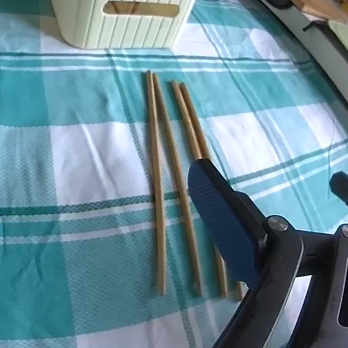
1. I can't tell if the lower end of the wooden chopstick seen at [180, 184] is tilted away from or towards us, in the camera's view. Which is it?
Towards
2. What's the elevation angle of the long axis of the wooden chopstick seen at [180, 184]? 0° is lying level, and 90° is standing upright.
0 degrees
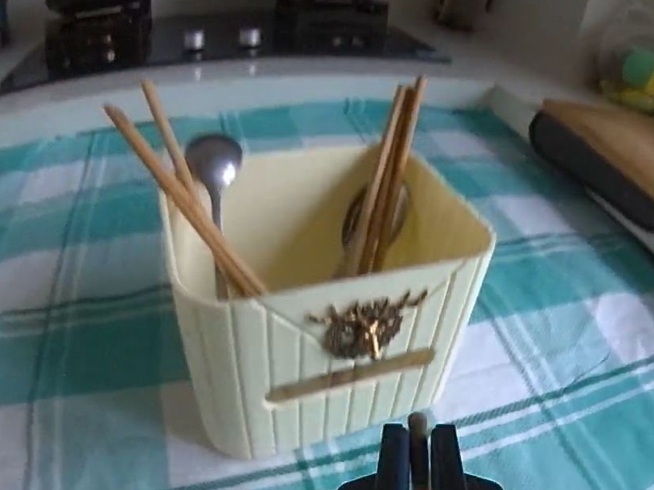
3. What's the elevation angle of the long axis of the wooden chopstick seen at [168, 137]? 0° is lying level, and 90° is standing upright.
44 degrees
